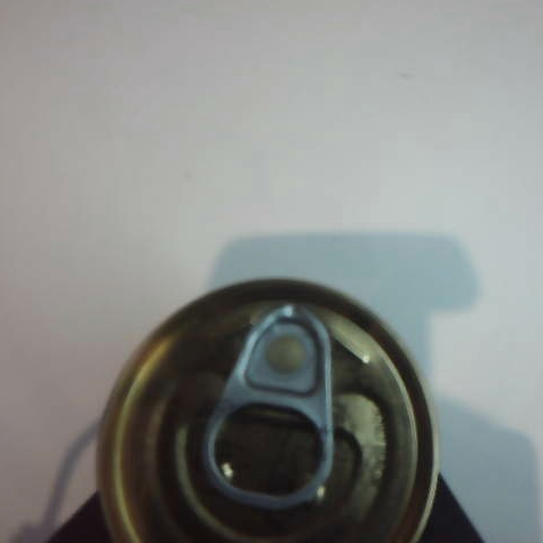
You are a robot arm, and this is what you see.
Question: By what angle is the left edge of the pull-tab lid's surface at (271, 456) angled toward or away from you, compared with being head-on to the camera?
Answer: Away by 8°

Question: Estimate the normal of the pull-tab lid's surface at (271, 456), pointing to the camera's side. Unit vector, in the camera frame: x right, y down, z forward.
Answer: [-0.15, -0.29, -0.95]

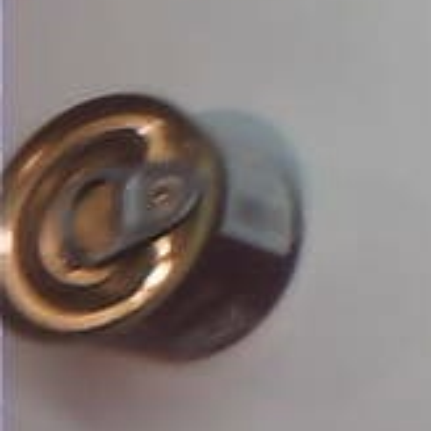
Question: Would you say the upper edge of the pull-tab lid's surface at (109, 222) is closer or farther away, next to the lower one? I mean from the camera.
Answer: Farther away

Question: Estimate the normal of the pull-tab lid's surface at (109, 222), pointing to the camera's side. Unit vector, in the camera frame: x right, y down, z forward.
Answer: [-0.55, -0.28, -0.79]

